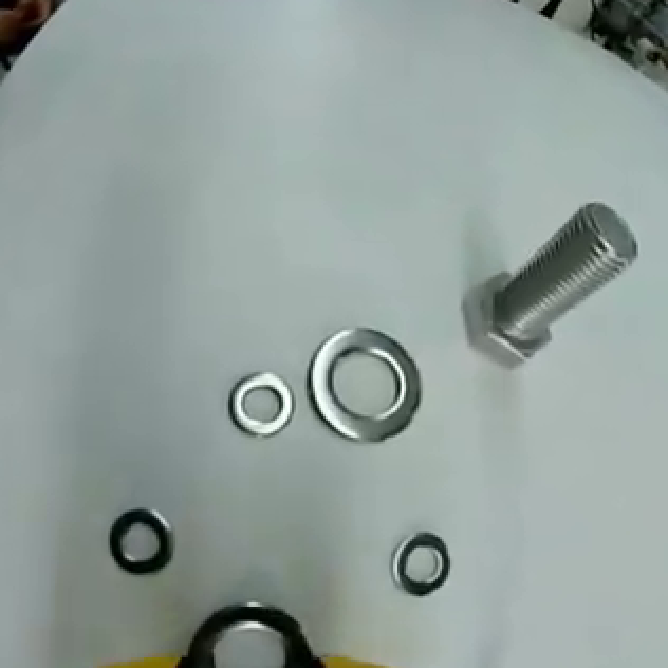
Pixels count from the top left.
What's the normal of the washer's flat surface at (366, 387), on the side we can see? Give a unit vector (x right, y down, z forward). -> (0.20, -0.41, -0.89)
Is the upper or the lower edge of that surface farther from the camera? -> Upper.
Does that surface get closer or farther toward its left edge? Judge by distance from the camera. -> Closer.
